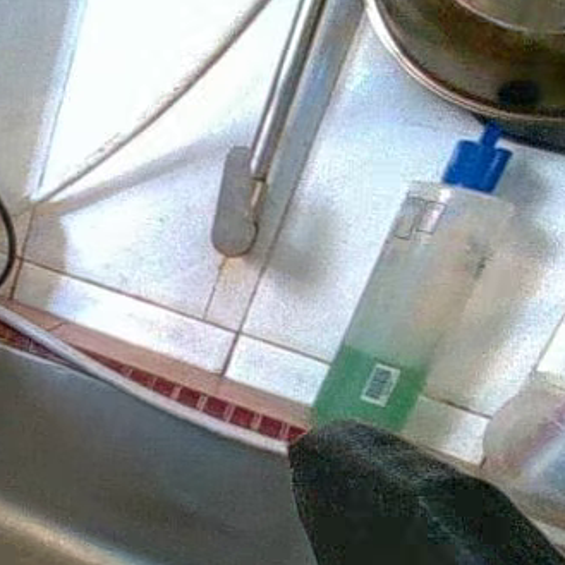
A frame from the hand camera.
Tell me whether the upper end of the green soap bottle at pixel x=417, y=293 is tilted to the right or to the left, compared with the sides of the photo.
to the right
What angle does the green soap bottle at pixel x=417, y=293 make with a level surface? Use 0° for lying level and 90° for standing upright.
84°
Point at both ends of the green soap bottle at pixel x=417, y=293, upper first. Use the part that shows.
x=501, y=126 and x=346, y=436
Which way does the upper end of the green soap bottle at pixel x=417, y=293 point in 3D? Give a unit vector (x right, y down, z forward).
x=0.37, y=-0.93, z=-0.02
